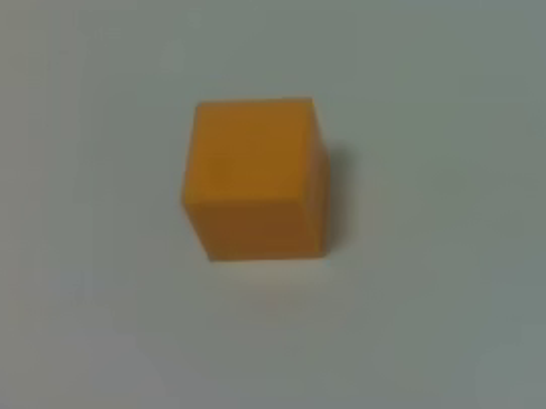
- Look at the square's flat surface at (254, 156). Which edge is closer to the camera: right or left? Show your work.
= Normal (right, down, forward): [-0.18, -0.53, -0.83]
Result: Right.
